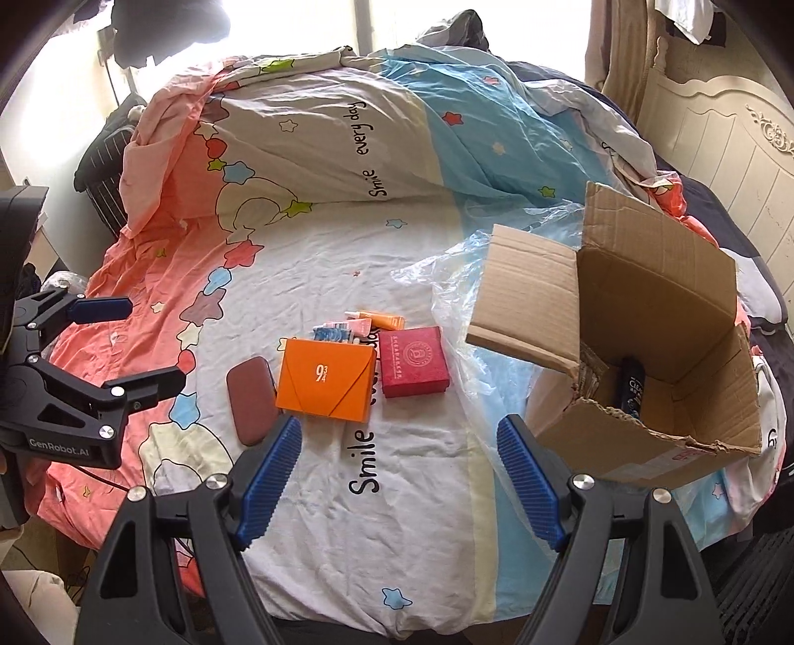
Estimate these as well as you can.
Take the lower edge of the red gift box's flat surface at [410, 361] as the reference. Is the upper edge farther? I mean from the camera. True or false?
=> True.
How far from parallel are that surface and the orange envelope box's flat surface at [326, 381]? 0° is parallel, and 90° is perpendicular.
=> 18 deg.
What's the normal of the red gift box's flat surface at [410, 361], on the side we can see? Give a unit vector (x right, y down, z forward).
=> (-0.03, -0.58, -0.81)
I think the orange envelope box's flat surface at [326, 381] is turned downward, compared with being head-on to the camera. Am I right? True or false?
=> False.
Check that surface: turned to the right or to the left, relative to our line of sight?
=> Left.
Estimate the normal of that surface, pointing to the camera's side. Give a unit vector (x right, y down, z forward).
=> (-0.16, -0.32, -0.94)
